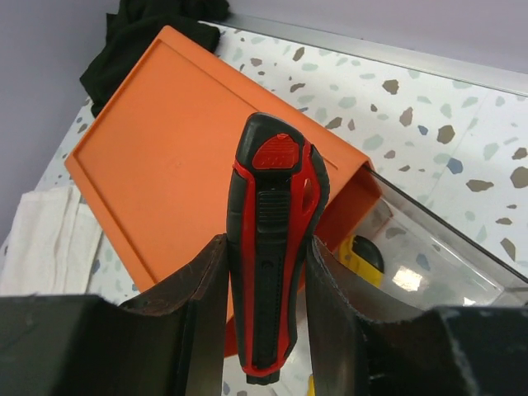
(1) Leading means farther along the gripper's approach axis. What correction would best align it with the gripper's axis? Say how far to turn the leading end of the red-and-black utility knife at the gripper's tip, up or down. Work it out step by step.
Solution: Ends: upper column 282, row 114; lower column 262, row 384
Axis, lower to upper (right, down, forward): [0.04, -0.87, -0.49]
Fingers: [0.01, -0.76, 0.65]
Result: Turn it 70° down.
